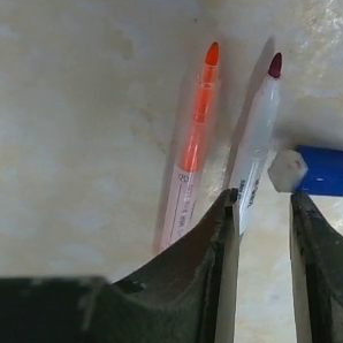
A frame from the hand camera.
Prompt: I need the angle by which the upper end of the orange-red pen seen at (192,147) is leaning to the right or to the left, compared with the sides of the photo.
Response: 12 degrees right

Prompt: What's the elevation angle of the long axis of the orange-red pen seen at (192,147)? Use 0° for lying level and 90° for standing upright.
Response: 2 degrees

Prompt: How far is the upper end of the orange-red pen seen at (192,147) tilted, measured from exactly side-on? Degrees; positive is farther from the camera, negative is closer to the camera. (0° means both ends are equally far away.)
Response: -45

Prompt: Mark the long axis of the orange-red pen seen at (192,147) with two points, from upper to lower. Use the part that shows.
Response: (214,43) and (170,252)

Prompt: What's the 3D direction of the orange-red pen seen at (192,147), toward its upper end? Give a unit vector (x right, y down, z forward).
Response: [0.11, -0.69, -0.72]

